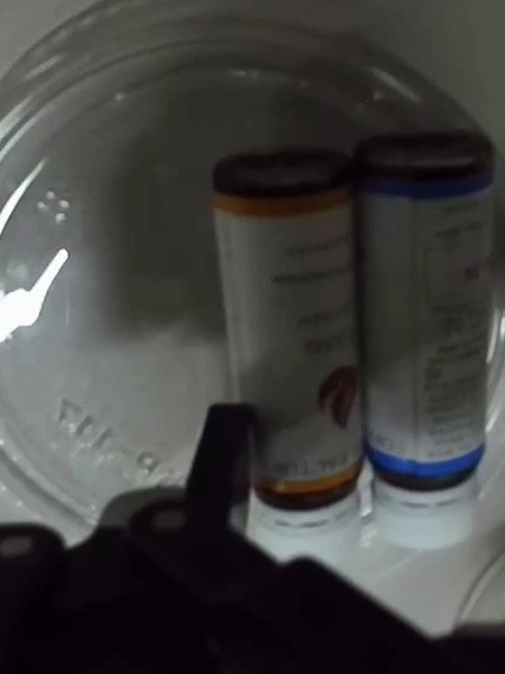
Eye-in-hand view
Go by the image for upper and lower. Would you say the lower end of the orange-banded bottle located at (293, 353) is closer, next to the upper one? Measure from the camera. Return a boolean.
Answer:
False
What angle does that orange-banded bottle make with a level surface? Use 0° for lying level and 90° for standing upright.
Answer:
1 degree
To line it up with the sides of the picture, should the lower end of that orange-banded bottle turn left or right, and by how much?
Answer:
Turn it left by 6 degrees
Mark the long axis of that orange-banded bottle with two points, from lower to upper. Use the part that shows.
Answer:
(315, 557) and (272, 150)
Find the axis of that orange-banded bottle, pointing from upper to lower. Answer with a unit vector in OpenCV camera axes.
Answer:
(0.11, 0.92, 0.38)
